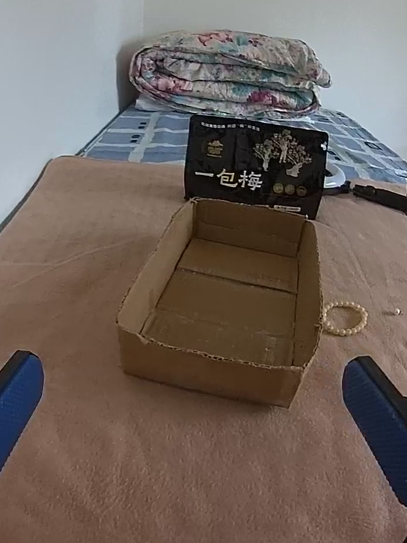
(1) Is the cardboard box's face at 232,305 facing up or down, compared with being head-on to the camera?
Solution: up
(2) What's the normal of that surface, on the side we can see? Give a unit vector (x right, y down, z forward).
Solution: x=0.07, y=-0.79, z=-0.60
